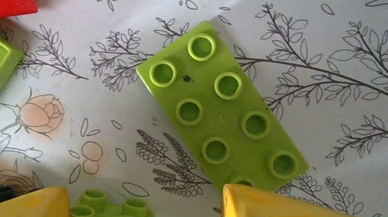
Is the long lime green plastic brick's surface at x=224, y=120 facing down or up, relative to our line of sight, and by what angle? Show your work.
Normal (right, down, forward): [0.05, 0.04, -1.00]
Result: Down by 4°

